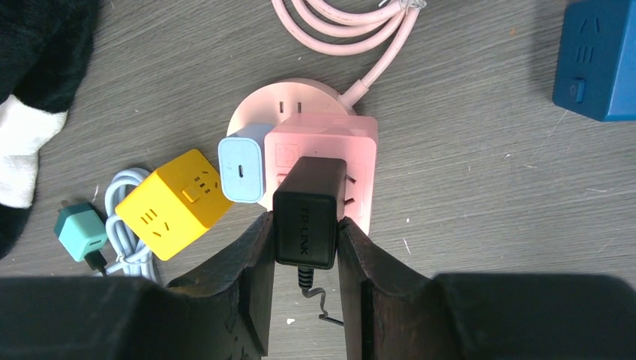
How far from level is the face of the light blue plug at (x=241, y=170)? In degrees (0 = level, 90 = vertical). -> 1 degree
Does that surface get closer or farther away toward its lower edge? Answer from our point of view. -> farther away
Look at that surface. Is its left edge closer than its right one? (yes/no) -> no
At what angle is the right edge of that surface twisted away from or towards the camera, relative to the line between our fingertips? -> 12 degrees towards
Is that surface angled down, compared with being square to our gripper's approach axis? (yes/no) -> no
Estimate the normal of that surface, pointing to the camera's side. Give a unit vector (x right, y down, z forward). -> x=-0.20, y=0.36, z=-0.91
